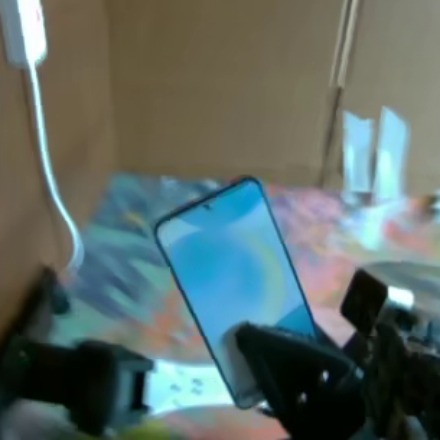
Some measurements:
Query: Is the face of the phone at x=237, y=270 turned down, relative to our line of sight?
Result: yep
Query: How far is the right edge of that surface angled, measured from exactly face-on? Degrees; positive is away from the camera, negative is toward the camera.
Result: 22
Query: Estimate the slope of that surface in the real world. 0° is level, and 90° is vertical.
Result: 69°
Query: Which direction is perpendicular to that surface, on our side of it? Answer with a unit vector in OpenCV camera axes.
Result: [0.31, 0.30, -0.90]
